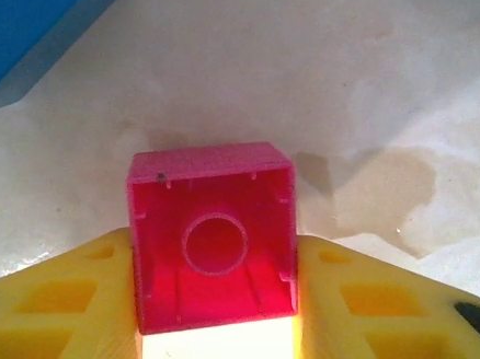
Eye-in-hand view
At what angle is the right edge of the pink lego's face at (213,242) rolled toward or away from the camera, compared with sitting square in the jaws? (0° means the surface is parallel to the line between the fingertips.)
6 deg away
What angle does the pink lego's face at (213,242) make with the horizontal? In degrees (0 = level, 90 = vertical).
10 deg
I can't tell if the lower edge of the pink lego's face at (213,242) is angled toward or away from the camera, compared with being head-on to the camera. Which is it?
Away
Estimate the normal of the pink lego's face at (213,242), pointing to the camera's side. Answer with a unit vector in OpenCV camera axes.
x=0.16, y=0.13, z=-0.98
